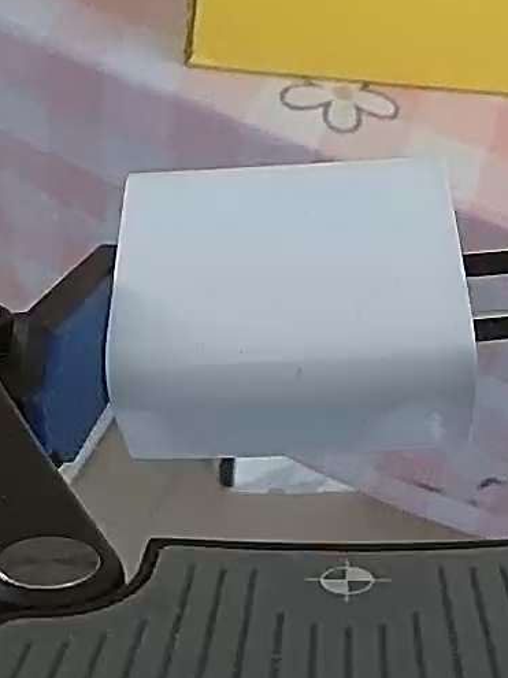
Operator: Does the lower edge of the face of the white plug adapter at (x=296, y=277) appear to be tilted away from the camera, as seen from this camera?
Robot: No.
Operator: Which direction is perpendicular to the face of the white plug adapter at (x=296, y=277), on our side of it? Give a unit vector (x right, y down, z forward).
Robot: (-0.05, -0.51, -0.86)
